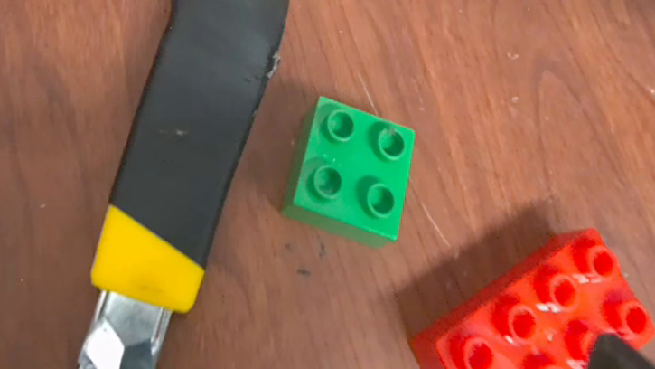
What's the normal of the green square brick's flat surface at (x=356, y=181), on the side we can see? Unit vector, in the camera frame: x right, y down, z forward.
[0.21, -0.18, -0.96]
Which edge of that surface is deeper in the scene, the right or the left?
right
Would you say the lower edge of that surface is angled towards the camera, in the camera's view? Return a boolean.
true
